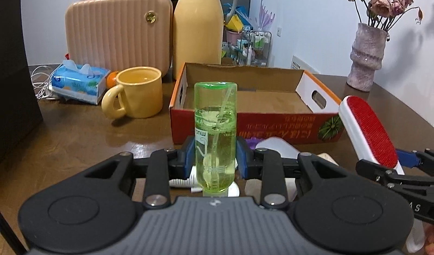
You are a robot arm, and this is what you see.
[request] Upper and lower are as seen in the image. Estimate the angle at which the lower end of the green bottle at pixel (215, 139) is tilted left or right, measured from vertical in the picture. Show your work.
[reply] Ends: lower (215, 196); upper (215, 82)
Result: 0 degrees
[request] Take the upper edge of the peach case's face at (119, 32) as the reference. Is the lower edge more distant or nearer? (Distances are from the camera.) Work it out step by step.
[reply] Normal (right, down, forward): [0.15, 0.59, -0.80]
Result: more distant
